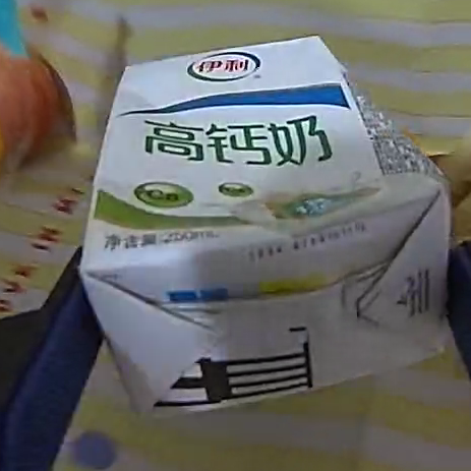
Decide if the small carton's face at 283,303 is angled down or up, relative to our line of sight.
down

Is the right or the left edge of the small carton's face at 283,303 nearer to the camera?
left

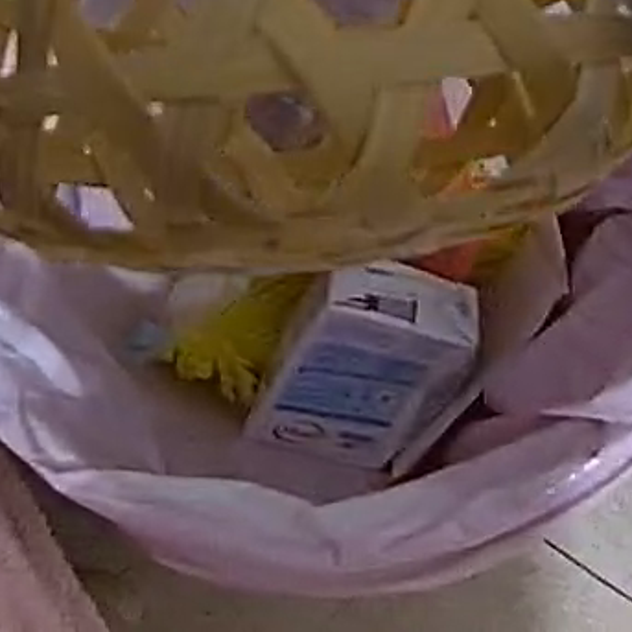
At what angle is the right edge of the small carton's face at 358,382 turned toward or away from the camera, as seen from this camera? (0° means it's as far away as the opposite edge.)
7 deg toward

